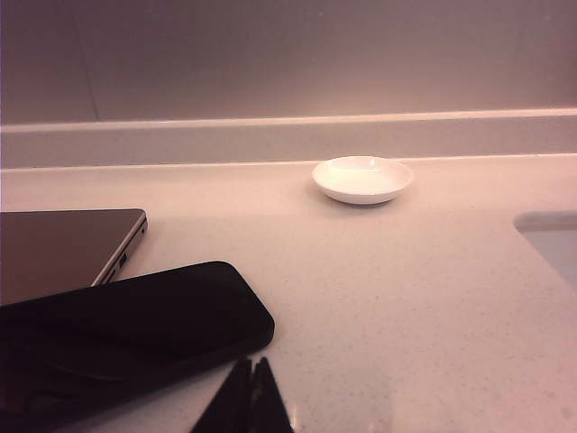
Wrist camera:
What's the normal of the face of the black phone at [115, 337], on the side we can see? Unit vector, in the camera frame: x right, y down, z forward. (0.09, -0.88, -0.46)
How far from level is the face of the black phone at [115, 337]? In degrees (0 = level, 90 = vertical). 7°.
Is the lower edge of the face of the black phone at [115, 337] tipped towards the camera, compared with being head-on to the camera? Yes.
